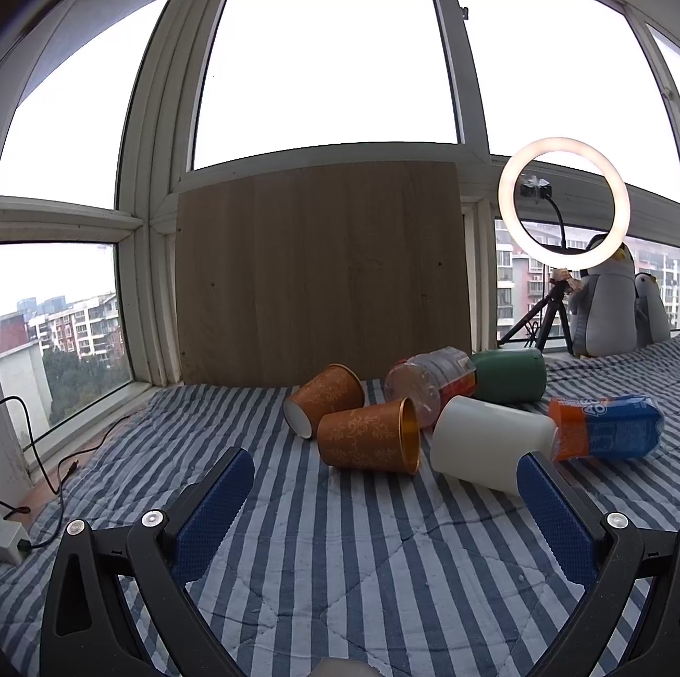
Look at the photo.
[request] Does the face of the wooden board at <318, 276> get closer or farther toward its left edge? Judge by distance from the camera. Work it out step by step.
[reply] Normal (right, down, forward): [-0.08, 0.09, -0.99]
Result: Farther.
